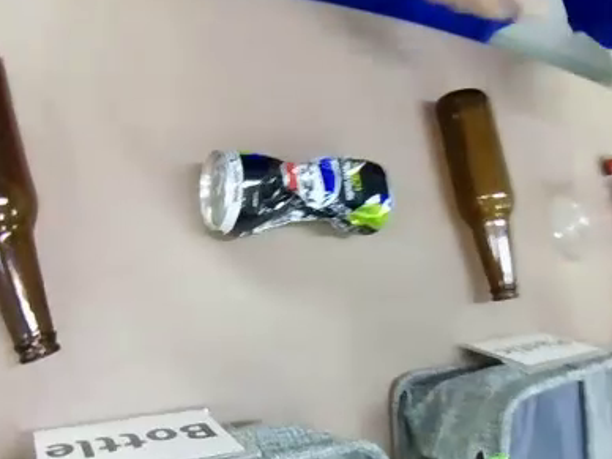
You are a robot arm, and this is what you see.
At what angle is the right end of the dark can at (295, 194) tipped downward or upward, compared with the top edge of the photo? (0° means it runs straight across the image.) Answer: 0°
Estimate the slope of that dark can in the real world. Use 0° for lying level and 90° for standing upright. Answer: 0°
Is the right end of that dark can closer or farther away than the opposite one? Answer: farther away
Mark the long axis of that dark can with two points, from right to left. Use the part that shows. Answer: (392, 196) and (199, 195)
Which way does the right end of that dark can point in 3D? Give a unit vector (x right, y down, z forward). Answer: (0.86, -0.02, 0.51)
